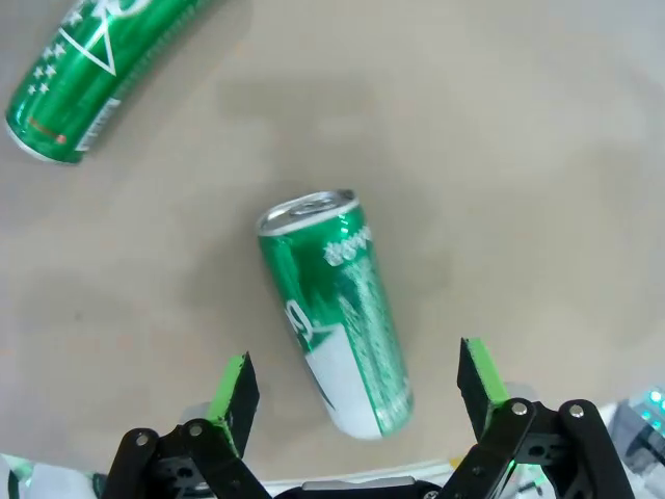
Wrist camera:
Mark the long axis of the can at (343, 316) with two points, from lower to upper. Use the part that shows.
(381, 437) and (306, 195)
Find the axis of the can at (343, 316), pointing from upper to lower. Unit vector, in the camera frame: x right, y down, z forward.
x=0.27, y=0.91, z=0.32
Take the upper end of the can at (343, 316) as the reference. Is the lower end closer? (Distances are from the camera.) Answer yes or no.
No.
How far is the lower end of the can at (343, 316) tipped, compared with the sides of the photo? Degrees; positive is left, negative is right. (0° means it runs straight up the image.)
-17
